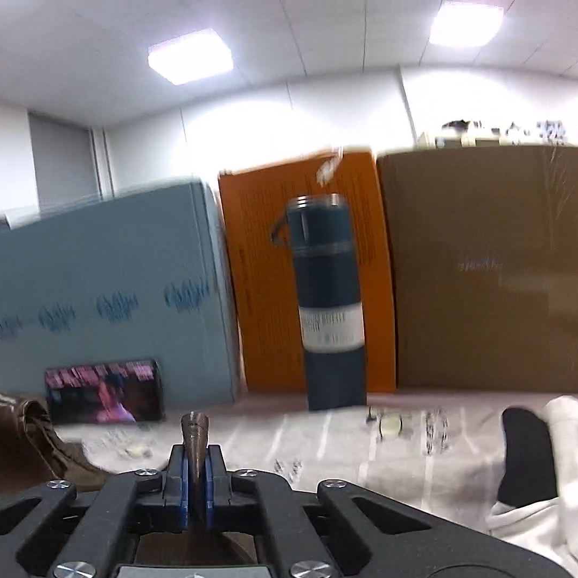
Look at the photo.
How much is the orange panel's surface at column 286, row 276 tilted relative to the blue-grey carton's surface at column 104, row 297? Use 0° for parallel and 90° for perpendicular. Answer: 23 deg
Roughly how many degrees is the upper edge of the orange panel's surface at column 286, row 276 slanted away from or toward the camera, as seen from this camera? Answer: 7 deg toward
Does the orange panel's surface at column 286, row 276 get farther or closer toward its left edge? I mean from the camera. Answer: farther
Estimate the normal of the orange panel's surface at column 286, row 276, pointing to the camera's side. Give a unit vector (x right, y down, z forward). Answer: x=-0.36, y=0.14, z=-0.92
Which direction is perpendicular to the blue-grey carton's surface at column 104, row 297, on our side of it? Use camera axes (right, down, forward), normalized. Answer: x=0.03, y=0.09, z=-1.00
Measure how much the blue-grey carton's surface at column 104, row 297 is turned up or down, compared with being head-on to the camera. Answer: 7 deg down
